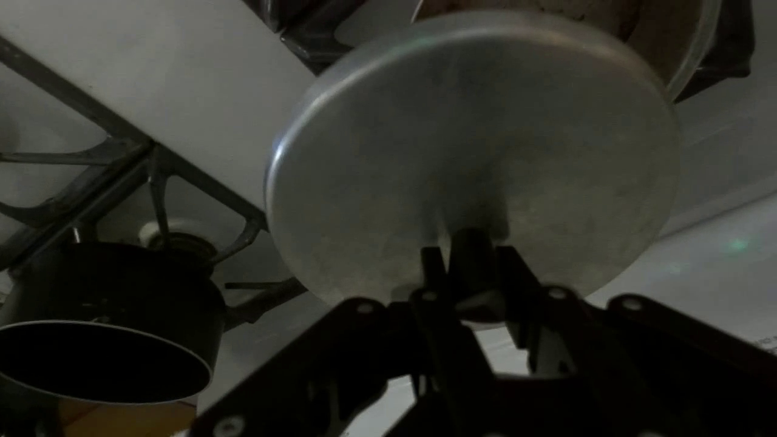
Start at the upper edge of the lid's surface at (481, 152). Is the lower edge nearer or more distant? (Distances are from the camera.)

more distant

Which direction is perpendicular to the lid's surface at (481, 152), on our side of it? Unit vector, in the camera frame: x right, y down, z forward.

(-0.04, 0.69, -0.72)

